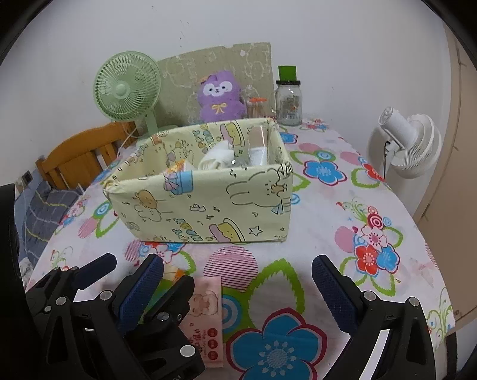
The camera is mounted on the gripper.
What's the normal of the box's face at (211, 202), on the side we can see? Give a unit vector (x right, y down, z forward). [-0.01, 0.61, -0.79]
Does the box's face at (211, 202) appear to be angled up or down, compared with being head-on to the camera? down
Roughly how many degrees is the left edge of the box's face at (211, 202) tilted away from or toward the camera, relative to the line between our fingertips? 1 deg away from the camera
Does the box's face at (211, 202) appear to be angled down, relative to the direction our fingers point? yes
